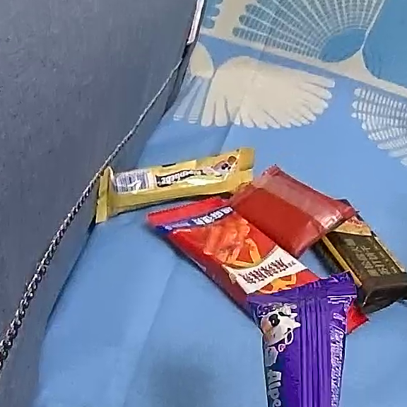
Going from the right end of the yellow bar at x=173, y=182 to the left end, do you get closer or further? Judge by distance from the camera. closer
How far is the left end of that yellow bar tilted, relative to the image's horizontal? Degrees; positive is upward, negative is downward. -11
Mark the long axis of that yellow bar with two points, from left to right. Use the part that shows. x=90, y=199 and x=256, y=167
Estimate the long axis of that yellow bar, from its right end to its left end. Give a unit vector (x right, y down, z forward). (-0.95, 0.18, -0.26)
